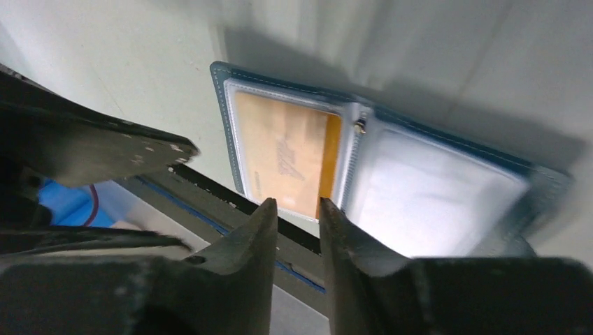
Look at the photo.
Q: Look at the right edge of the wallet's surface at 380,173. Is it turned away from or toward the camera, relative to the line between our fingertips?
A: toward
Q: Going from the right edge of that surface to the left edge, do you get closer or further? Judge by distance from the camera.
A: further
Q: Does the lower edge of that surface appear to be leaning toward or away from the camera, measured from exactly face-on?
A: away
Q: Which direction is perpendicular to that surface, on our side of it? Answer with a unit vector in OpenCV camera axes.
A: x=-0.47, y=0.64, z=-0.61
